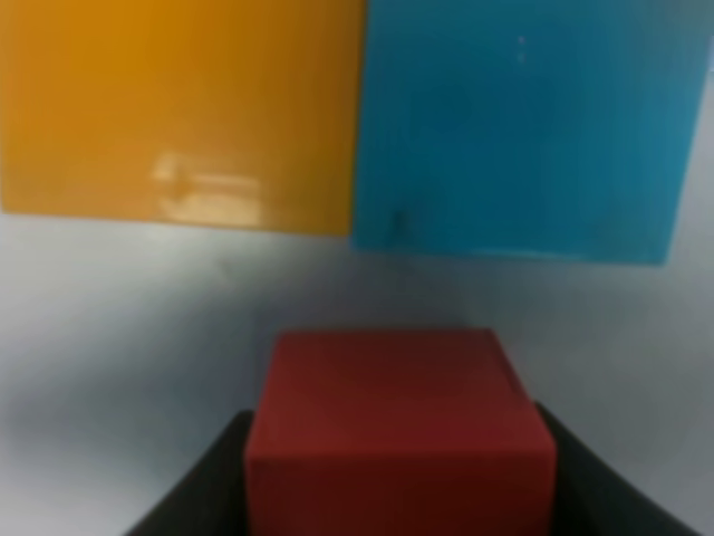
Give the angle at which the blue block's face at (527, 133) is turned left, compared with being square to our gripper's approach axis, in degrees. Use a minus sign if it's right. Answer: 1
